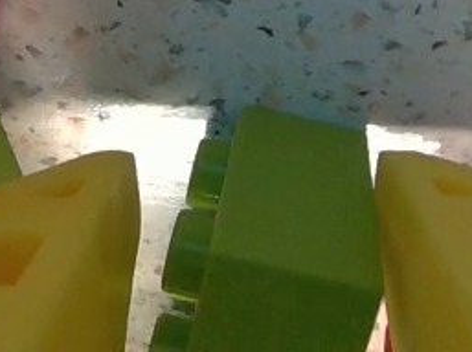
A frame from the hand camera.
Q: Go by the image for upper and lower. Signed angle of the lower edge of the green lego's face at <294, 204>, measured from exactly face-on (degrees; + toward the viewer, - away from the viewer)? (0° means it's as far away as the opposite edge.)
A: 48
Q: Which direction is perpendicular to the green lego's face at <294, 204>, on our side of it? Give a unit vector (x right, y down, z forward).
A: (0.14, -0.75, -0.65)
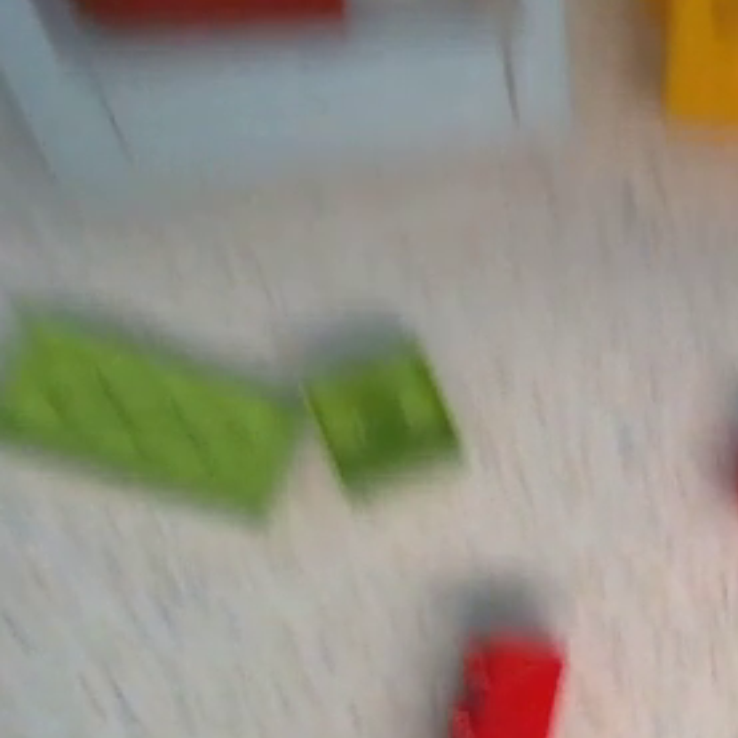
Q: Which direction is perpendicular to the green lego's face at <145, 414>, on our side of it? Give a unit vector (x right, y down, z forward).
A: (0.00, -0.15, -0.99)
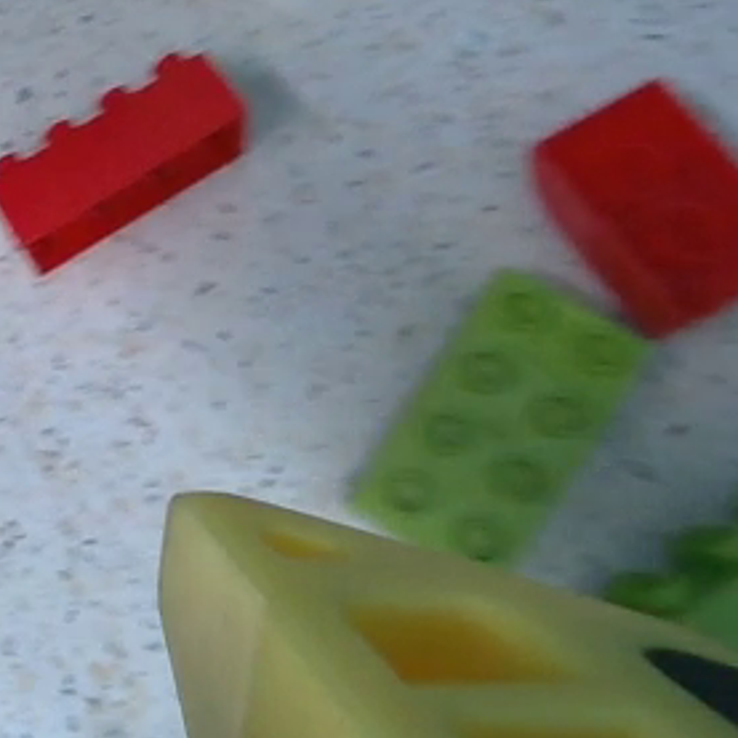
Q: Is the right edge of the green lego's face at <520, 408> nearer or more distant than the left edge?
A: more distant
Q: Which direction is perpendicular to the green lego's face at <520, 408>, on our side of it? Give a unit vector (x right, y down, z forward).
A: (0.12, -0.17, -0.98)
